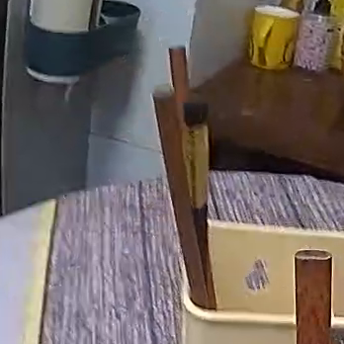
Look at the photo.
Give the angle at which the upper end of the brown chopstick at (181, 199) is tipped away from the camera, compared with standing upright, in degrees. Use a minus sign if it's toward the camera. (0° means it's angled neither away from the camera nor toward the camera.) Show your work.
Ends: upper (162, 86); lower (204, 310)
Axis, lower to upper (right, down, forward): (-0.16, -0.86, -0.49)
Up: (0.10, -0.89, -0.45)
Result: -4

